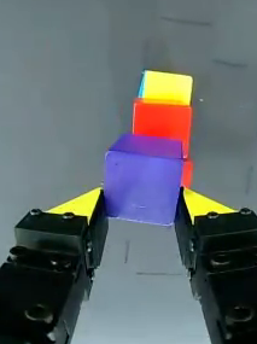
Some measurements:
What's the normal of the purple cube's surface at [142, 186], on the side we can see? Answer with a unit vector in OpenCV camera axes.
[-0.18, 0.36, -0.91]
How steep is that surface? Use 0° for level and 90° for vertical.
7°
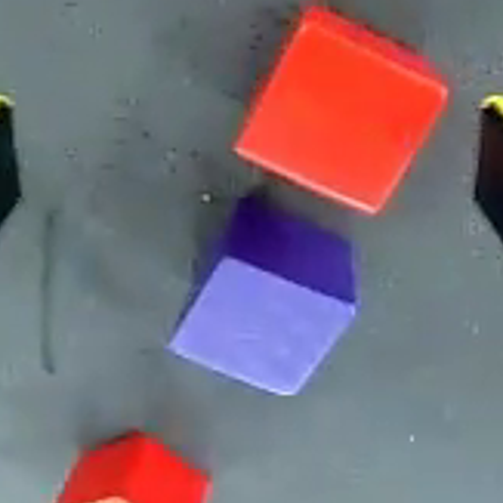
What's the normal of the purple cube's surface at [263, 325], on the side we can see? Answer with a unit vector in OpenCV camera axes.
[-0.08, 0.46, -0.88]
